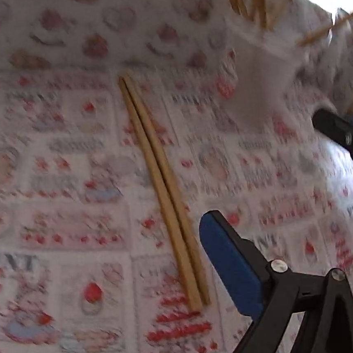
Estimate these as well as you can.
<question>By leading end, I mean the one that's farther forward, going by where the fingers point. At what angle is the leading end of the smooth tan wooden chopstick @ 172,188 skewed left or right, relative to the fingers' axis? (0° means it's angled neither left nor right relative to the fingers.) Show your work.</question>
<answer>Ends: upper 125,73; lower 209,304
Axis, lower to upper (right, down, forward): x=-0.33, y=-0.82, z=0.47
Fingers: x=-0.32, y=-0.40, z=0.86
Result: Left by 9 degrees</answer>
